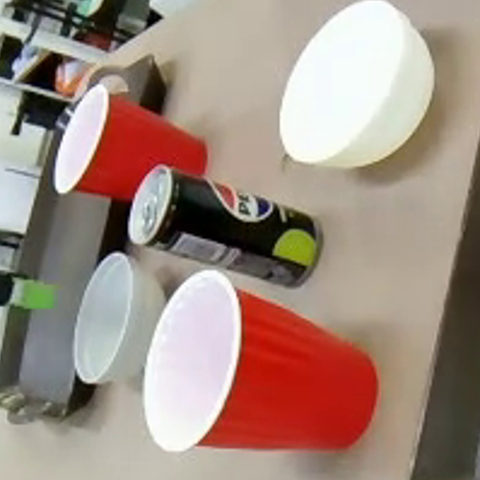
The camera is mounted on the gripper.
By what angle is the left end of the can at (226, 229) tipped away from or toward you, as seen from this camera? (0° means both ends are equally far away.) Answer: Toward by 28°
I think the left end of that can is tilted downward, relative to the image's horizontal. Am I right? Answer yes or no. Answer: No
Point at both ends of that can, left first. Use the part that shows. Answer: (134, 201) and (317, 259)
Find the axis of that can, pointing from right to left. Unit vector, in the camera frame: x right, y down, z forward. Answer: x=-0.83, y=-0.28, z=-0.48
